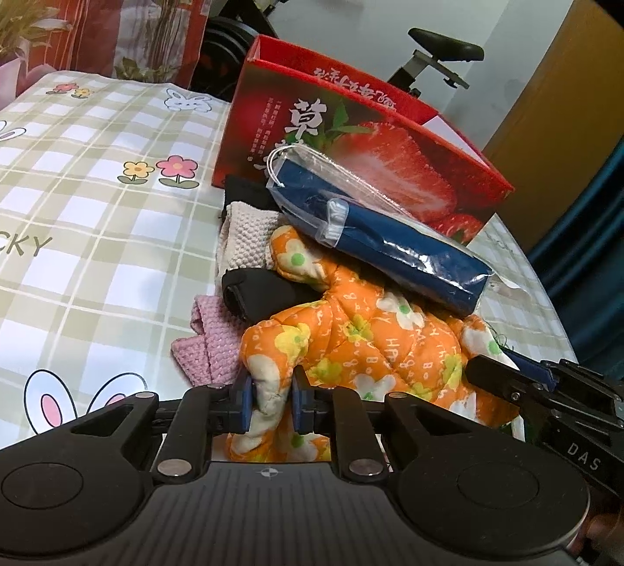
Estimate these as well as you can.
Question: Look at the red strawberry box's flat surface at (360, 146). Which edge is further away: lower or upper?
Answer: lower

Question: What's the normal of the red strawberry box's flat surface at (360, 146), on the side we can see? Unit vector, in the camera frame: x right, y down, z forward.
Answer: (0.07, 0.75, -0.65)

